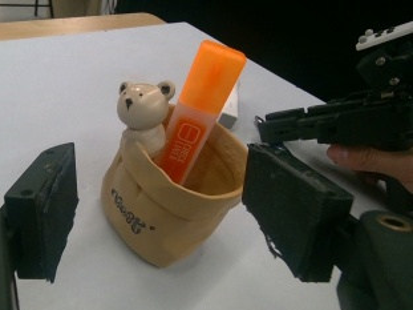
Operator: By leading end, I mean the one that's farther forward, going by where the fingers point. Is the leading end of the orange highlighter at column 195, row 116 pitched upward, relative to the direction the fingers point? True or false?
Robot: false
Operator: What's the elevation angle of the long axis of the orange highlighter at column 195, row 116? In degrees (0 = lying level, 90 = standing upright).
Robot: 81°
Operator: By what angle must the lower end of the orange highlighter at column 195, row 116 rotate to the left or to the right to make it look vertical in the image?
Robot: turn it 24° to the right
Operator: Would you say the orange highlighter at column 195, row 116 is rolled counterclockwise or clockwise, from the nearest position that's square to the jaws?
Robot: clockwise
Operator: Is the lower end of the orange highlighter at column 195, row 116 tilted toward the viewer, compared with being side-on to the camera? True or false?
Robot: false
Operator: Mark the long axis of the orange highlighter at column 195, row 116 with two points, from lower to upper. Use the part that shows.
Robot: column 167, row 179 and column 226, row 46
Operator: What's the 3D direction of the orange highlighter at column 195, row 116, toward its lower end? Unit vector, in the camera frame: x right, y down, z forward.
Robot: (-0.40, 0.80, 0.46)
